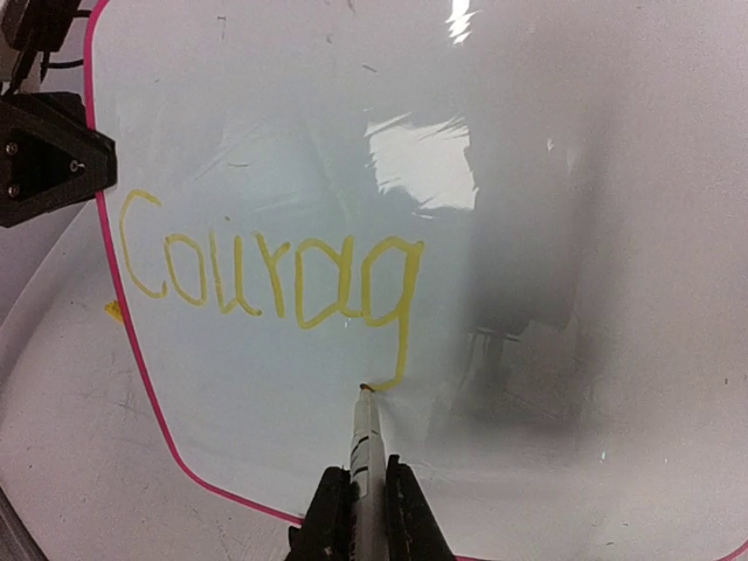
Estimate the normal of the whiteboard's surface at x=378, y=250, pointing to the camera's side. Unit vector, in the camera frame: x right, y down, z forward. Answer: x=-0.28, y=0.39, z=-0.88
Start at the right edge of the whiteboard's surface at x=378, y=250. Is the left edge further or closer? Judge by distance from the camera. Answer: further
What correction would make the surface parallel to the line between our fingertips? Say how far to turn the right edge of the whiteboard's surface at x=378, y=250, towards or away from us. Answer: turn it 17° away from us
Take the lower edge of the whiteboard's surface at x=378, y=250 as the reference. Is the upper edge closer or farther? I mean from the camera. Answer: closer
